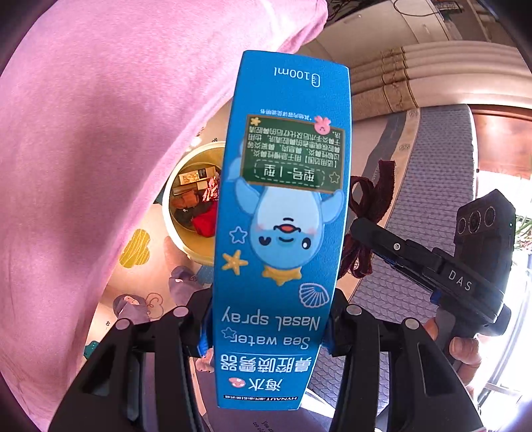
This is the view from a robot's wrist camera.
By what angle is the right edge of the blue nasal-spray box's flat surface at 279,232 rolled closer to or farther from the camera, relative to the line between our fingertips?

Farther by 2°.

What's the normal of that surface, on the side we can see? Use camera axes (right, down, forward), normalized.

[0.04, 0.07, -1.00]

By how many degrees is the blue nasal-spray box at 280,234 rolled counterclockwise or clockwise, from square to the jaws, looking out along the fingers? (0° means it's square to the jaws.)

CW by 5°.

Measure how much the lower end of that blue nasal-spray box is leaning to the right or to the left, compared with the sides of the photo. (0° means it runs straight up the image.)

Left by 6°.

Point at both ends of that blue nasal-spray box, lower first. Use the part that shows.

258,413 and 293,52

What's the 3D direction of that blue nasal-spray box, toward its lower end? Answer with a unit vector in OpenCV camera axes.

[-0.09, 0.99, 0.06]

